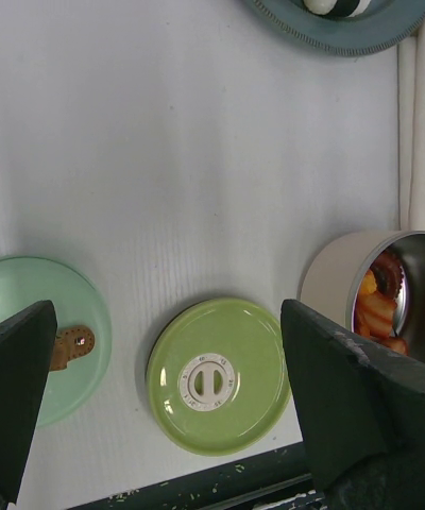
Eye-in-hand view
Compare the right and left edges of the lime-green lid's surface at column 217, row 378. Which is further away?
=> Right
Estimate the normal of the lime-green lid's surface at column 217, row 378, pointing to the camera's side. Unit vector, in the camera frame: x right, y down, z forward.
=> (0.40, 0.06, -0.92)
